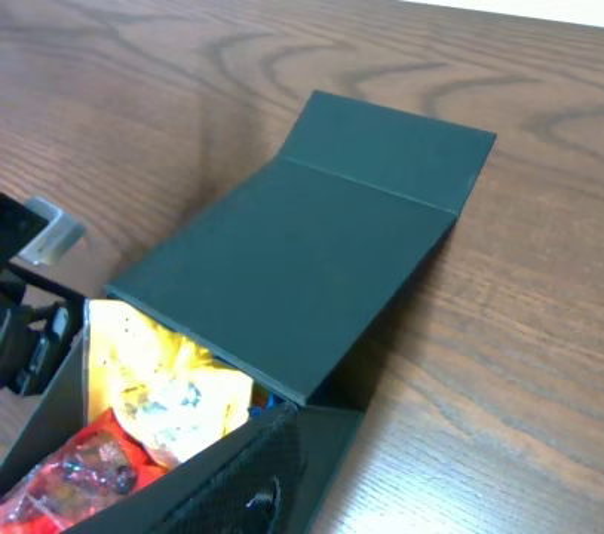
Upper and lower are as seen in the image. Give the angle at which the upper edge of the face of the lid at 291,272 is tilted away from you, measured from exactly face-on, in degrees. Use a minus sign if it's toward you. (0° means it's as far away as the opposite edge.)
44
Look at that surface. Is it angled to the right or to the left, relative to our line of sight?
Left
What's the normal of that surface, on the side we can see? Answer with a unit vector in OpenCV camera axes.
[-0.30, -0.67, -0.68]
